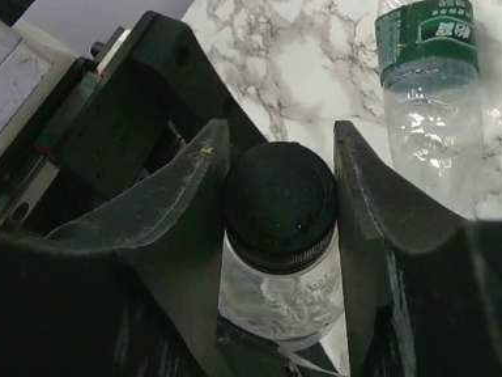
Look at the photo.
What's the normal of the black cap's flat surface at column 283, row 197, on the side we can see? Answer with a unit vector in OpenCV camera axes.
(-0.12, -0.35, -0.93)
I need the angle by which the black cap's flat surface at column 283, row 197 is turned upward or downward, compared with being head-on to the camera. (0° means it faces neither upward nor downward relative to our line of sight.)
19° up
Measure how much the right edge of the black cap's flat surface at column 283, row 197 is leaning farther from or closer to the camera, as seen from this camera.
4° closer
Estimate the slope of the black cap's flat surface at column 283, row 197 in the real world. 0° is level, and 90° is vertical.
38°
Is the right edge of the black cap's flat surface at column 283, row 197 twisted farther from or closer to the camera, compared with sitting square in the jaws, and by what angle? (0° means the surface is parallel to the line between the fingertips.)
1° closer
